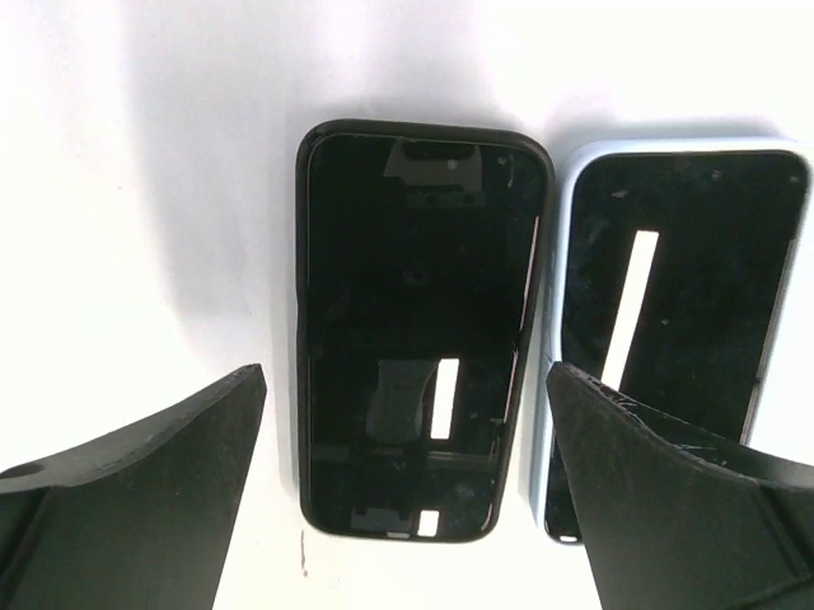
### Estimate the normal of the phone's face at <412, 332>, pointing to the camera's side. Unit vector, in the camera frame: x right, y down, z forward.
x=-0.02, y=0.35, z=-0.94

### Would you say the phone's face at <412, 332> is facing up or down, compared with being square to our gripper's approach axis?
Up.

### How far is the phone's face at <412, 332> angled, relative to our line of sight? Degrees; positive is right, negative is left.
0

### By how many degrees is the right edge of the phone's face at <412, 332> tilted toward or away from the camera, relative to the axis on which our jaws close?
0 degrees.

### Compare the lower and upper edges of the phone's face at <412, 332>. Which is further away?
Lower.

